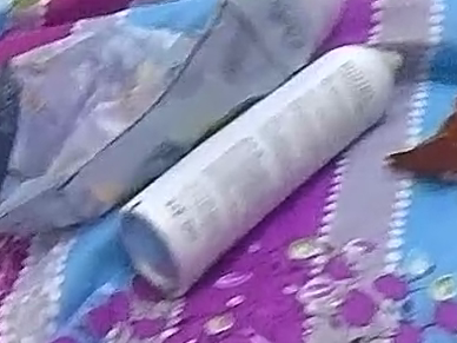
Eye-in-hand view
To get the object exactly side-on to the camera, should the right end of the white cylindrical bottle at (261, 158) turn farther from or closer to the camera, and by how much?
turn it 35 deg closer to the camera
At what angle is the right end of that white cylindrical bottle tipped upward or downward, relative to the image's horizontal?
39 deg upward
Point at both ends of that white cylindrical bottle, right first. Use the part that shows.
(398, 55) and (133, 272)
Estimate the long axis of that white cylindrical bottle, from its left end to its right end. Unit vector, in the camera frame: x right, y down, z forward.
x=0.69, y=-0.51, z=0.52
